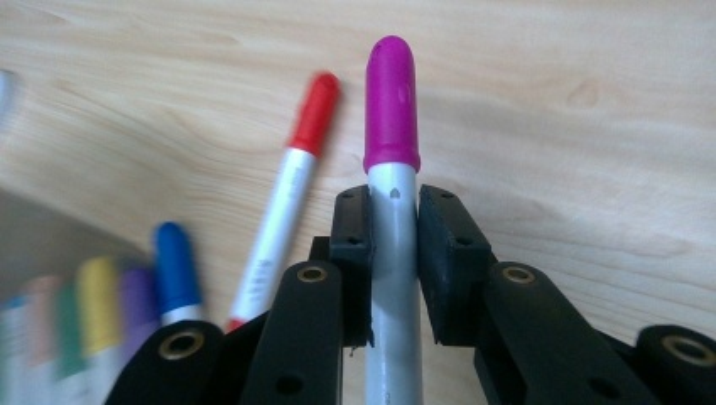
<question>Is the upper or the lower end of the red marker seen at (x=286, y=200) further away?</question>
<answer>the upper end</answer>
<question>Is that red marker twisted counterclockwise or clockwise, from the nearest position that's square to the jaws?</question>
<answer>clockwise</answer>
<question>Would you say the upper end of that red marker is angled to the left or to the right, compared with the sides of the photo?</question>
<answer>to the right</answer>
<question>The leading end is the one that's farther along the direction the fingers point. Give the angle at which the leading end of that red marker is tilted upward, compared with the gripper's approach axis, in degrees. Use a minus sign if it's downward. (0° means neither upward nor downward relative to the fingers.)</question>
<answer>58</answer>
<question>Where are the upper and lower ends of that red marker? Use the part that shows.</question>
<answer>(x=329, y=73) and (x=242, y=333)</answer>
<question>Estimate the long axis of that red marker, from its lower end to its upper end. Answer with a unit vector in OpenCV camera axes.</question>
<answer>[0.27, -0.93, 0.24]</answer>
